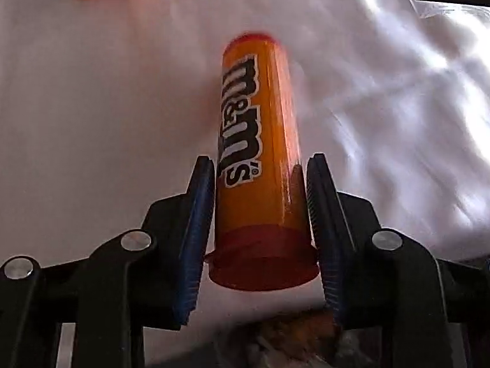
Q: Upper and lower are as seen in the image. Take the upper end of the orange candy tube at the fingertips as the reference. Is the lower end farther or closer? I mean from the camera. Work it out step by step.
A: Ends: lower x=268, y=290; upper x=253, y=33
Axis, upper to lower (right, down, forward): (0.02, 0.83, -0.56)
Result: closer
